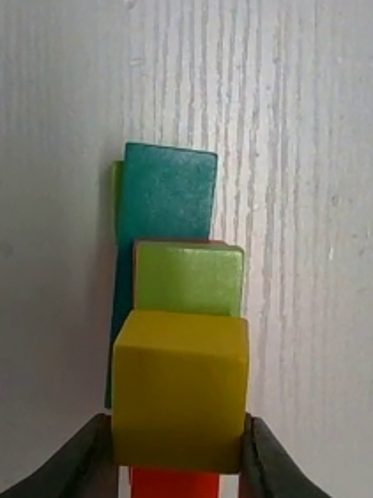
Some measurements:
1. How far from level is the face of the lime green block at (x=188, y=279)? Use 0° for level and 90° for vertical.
3 degrees
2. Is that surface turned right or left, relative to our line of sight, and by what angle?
right by 5 degrees
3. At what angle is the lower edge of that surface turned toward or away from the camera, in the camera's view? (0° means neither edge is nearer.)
away by 5 degrees
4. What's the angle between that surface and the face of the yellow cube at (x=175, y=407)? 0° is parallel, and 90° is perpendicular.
11 degrees
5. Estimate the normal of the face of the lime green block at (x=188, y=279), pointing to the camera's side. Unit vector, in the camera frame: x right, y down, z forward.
[0.08, 0.04, -1.00]
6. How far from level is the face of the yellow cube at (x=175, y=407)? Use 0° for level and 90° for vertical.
10 degrees
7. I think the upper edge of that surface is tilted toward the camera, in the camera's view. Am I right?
yes
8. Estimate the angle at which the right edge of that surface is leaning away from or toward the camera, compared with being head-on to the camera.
toward by 4 degrees
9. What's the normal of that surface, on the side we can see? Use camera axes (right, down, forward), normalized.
[-0.05, 0.18, -0.98]
